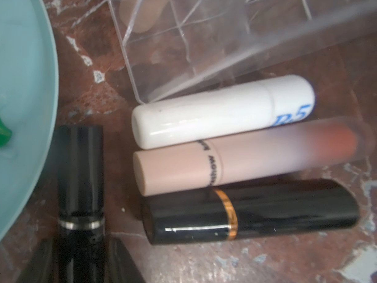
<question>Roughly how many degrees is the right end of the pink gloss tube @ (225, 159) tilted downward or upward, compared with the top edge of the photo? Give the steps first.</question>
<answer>Ends: right (371, 130); left (135, 177)
Result: upward by 11 degrees</answer>
